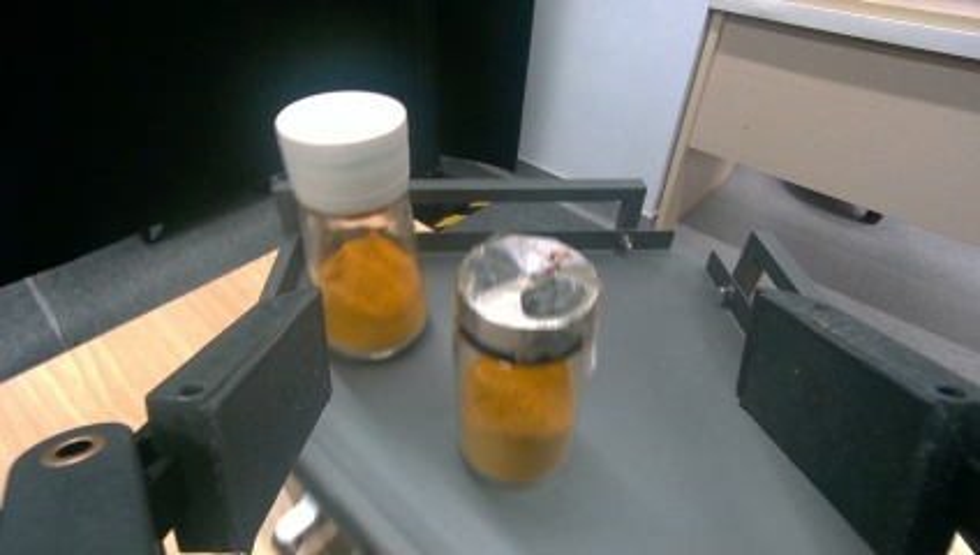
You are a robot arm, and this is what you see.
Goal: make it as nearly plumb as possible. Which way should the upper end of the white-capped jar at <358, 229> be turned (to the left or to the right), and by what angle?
Turn it right by 1°
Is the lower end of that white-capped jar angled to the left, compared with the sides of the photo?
No
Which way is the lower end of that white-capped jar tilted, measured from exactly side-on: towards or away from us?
Away
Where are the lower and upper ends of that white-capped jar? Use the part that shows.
<383, 358> and <331, 92>
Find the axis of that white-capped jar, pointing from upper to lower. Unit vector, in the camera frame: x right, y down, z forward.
(0.00, 0.77, 0.64)
